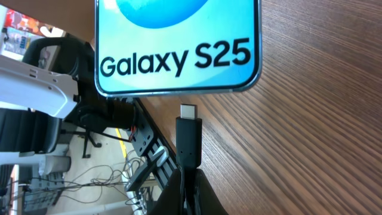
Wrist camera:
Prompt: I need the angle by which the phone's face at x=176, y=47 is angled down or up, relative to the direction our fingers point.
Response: Up by 27 deg

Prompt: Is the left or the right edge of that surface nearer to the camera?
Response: Right

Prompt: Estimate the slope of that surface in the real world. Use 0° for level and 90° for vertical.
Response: 23 deg

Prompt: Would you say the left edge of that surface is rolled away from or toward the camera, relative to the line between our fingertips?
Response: Away

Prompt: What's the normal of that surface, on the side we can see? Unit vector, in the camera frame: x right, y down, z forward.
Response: (-0.34, -0.03, -0.94)

